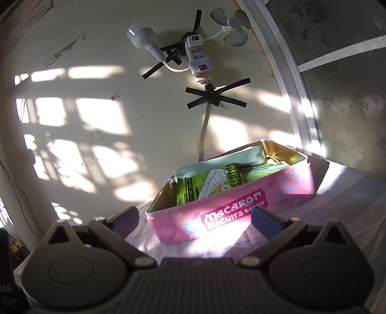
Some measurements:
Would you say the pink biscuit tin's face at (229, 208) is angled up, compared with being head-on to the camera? Nope
